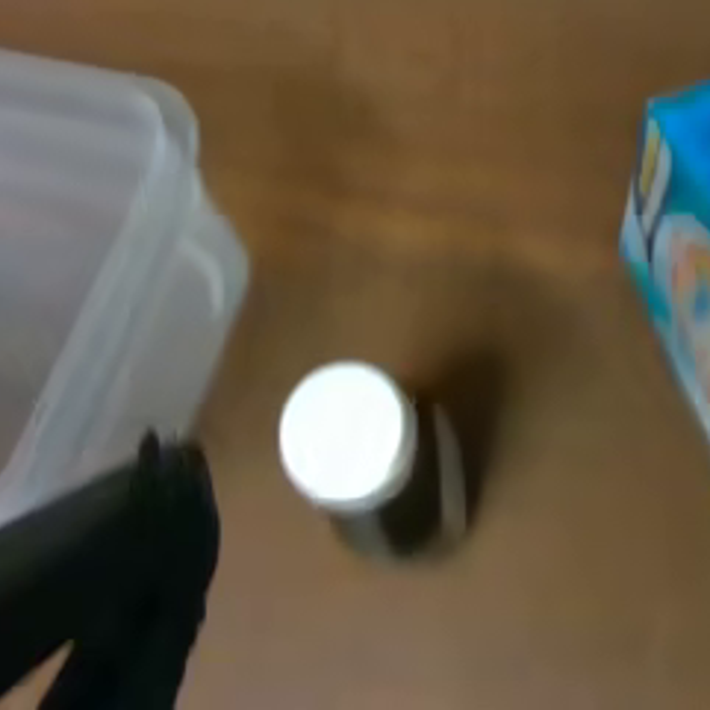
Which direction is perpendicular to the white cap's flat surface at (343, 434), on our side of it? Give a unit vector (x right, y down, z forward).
[-0.22, -0.33, -0.92]
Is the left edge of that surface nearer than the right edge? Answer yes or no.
No.
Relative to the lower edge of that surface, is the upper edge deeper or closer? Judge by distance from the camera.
Deeper.
